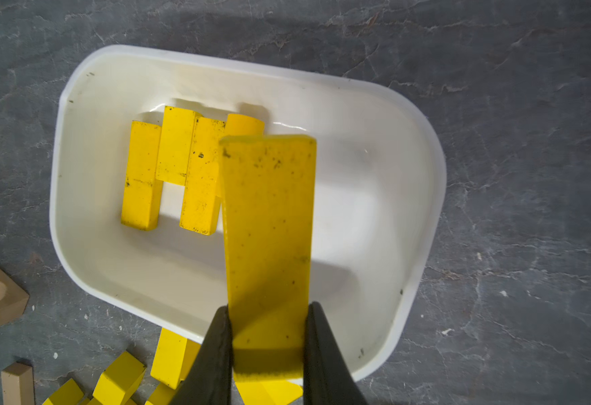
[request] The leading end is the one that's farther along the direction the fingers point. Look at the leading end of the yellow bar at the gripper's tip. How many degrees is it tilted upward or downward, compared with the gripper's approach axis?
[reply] 75° up
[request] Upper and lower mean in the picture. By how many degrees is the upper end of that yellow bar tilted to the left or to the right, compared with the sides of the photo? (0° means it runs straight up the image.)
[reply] 2° left
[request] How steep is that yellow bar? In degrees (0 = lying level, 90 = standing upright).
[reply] 7°
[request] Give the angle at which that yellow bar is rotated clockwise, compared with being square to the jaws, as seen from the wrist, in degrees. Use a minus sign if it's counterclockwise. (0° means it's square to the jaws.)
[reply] -2
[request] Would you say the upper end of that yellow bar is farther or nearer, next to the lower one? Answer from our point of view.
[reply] nearer
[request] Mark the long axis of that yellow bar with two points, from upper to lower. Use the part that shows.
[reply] (263, 135) and (270, 381)
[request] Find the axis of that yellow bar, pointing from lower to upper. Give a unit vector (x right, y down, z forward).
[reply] [0.00, -0.97, -0.23]
